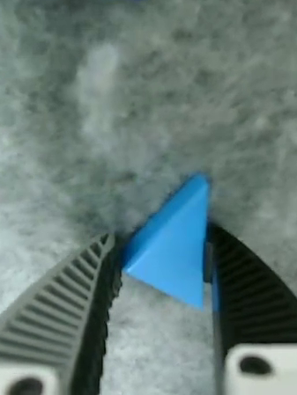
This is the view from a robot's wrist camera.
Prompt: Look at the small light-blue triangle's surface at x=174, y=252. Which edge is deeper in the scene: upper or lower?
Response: The lower edge.

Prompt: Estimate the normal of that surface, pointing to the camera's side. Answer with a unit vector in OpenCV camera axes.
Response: [0.05, 0.51, -0.86]

